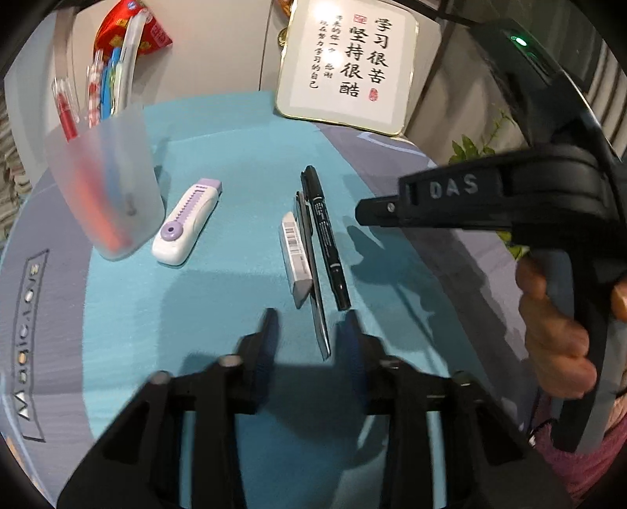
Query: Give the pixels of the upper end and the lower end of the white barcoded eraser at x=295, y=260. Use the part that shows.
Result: x=286, y=212 and x=304, y=307
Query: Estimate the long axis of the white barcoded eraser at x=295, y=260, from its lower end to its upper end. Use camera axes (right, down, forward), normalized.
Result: (-0.20, -0.83, 0.52)
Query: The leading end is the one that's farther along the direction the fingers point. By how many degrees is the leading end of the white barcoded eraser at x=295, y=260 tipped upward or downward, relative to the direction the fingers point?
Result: 43 deg up.
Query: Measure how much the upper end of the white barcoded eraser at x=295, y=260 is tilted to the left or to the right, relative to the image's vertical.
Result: 11 deg left.
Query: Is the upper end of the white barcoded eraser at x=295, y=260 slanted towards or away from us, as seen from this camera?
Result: Away.
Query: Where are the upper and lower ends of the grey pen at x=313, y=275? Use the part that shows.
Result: x=300, y=191 and x=326, y=359
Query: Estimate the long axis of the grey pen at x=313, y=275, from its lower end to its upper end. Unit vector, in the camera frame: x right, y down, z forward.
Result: (-0.14, -0.85, 0.51)
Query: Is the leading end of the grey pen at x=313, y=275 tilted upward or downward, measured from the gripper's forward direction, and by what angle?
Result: 44 deg up.
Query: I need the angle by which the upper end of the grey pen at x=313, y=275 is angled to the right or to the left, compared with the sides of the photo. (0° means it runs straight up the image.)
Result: 9 deg left.
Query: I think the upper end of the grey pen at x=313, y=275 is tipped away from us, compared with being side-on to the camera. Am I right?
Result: Yes.
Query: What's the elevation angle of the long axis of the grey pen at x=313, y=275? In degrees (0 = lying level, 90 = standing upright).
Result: 4 deg.
